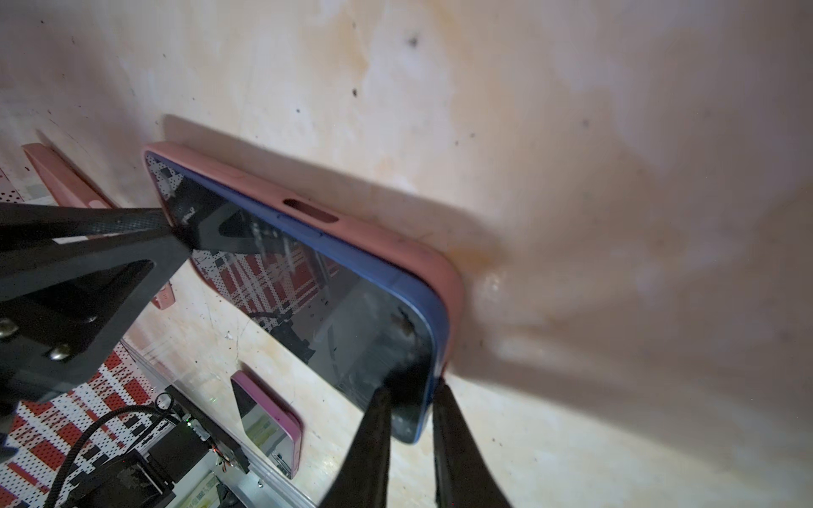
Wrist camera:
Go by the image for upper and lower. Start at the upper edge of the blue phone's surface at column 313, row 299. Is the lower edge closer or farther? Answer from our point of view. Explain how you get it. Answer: Normal (right, down, forward): x=-0.53, y=0.48, z=-0.70
Result: farther
